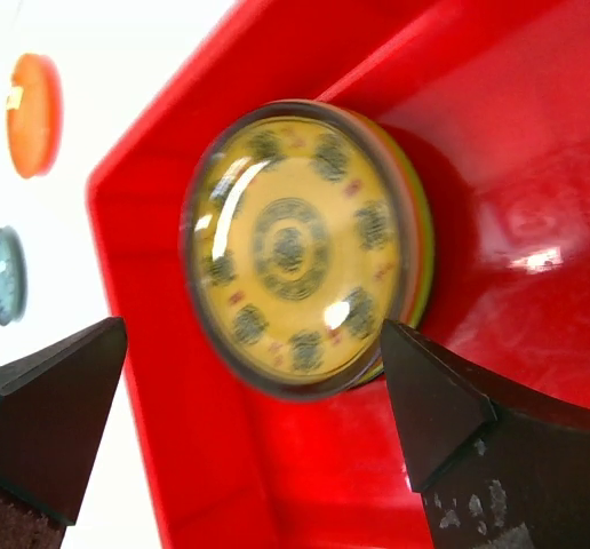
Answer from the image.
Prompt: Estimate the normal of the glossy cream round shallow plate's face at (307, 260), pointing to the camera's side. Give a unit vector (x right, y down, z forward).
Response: (-0.63, 0.06, -0.78)

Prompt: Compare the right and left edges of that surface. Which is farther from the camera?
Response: left

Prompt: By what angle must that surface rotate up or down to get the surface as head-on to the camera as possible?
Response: turn it up by 3 degrees

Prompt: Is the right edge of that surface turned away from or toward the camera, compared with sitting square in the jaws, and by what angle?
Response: toward by 42 degrees

